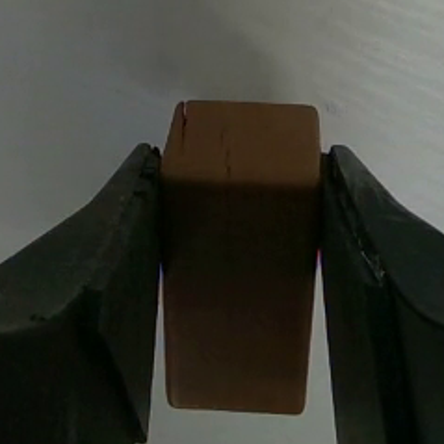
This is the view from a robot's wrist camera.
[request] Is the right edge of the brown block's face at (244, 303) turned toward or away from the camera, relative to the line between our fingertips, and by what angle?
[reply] 3° toward the camera
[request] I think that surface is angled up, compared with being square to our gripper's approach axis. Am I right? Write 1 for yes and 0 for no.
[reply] 1
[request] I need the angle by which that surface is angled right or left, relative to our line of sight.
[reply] 4° left
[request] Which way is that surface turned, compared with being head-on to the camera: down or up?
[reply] Down
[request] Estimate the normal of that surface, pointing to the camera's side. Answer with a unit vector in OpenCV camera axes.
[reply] (-0.07, 0.65, -0.76)
